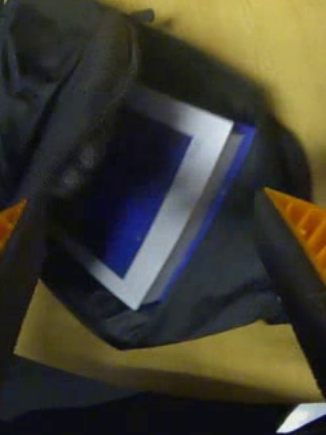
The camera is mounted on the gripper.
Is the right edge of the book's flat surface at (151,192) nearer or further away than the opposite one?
nearer
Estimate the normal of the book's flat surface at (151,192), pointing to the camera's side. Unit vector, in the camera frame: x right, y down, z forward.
[-0.63, 0.14, -0.76]
